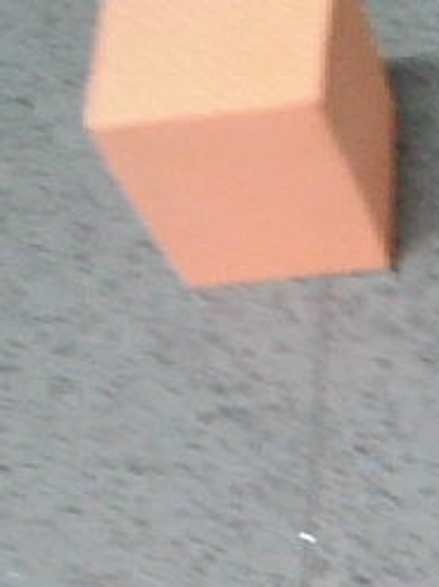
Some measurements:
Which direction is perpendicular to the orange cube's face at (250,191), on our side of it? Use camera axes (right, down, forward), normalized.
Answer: (-0.10, 0.79, -0.60)
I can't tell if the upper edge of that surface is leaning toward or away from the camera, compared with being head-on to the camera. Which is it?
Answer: toward
